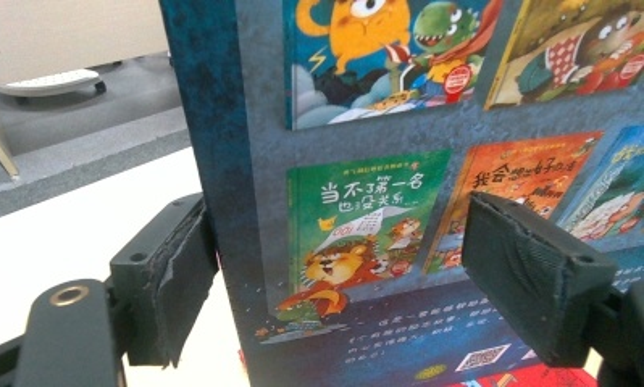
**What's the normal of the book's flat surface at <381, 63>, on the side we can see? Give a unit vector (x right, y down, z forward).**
(0.25, 0.58, -0.77)

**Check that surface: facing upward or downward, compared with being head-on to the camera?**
Down.

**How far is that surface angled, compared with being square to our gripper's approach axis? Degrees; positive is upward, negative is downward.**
-19

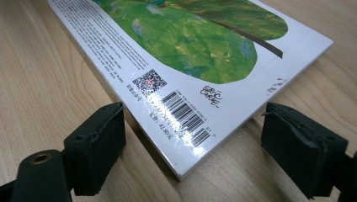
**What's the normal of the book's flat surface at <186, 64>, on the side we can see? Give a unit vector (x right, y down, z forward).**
(-0.02, -0.45, -0.89)

